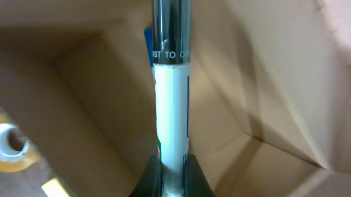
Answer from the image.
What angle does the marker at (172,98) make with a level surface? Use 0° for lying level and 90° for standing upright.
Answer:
11°.
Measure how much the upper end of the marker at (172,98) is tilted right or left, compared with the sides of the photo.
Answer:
0°.
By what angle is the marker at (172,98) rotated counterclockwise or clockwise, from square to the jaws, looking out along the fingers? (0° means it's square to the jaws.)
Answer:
0°.
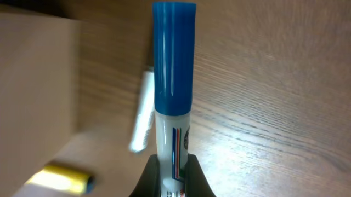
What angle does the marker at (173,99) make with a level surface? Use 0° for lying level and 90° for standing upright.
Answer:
1°.
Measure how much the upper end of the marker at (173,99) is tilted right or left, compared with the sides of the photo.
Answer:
Right by 1°.
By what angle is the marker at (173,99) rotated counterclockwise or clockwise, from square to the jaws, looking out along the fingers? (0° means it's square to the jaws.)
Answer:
0°.
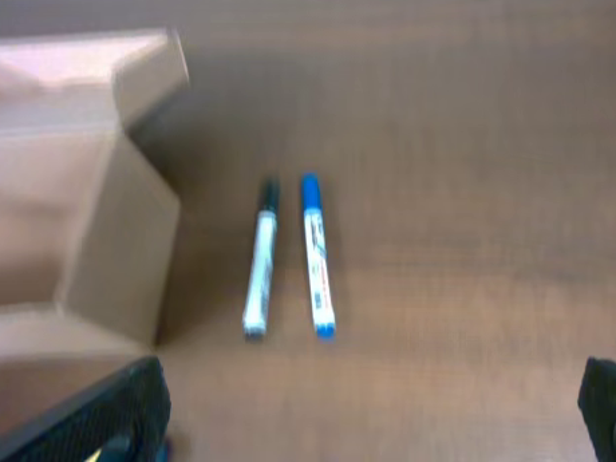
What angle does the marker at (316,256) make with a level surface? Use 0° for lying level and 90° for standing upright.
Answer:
1°.
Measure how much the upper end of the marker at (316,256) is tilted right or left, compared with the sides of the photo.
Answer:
Left by 5°.
